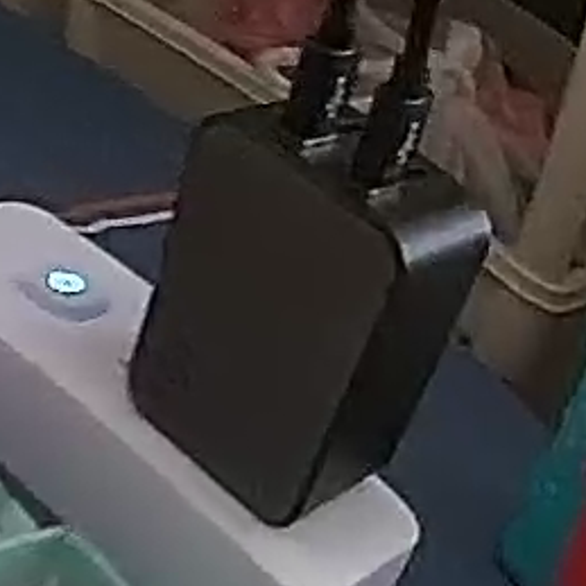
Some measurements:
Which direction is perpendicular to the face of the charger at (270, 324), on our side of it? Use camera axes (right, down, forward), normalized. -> x=-0.50, y=0.26, z=-0.82
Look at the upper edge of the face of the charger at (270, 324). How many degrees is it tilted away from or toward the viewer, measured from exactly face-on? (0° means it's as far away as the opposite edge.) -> Toward by 19 degrees.
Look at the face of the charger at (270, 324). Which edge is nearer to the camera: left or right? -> Right.
